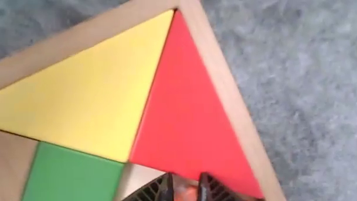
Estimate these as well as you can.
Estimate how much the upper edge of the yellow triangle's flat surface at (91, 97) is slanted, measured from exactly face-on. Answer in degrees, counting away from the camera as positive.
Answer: 4
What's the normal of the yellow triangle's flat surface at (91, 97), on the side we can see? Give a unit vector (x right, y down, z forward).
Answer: (0.14, -0.07, -0.99)
